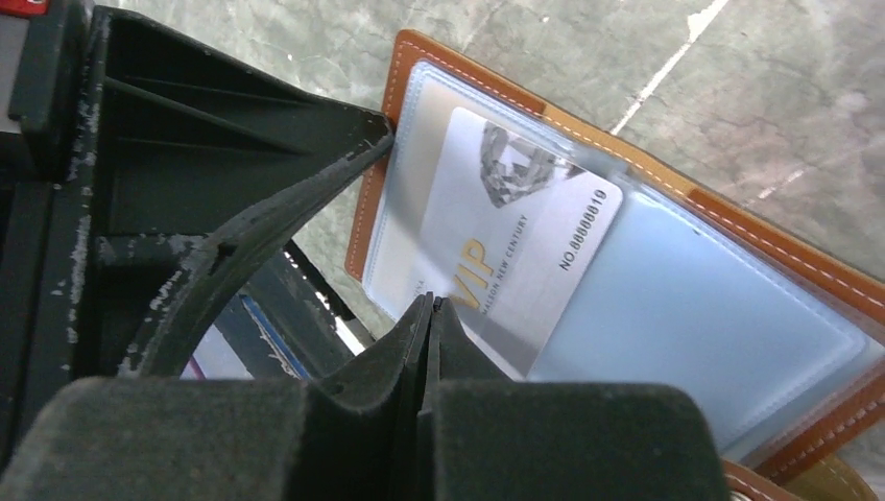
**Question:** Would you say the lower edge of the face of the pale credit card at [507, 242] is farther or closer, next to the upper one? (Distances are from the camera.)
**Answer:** farther

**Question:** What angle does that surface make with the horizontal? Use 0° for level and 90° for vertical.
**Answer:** 1 degree

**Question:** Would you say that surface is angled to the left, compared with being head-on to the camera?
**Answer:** yes

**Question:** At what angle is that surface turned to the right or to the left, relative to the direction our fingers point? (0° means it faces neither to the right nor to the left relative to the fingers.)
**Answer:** left by 40 degrees

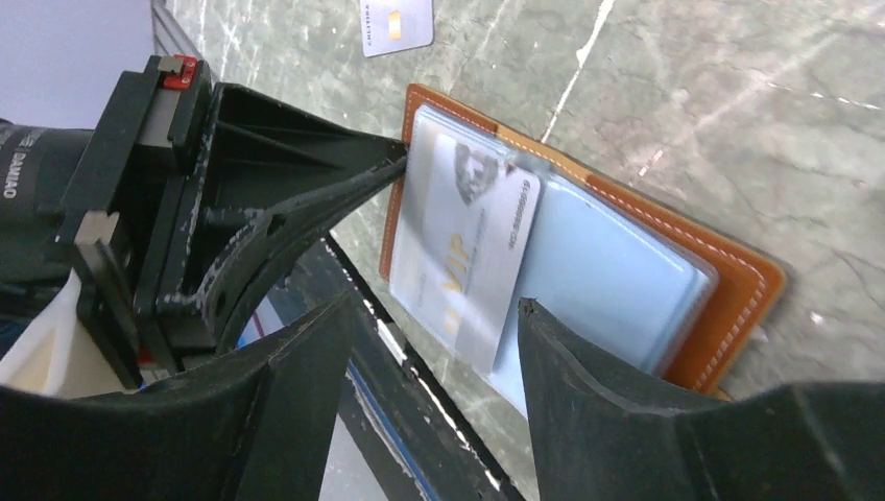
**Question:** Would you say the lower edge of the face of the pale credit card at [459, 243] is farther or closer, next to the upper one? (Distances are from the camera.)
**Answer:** farther

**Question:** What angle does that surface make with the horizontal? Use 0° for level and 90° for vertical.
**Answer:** 1 degree

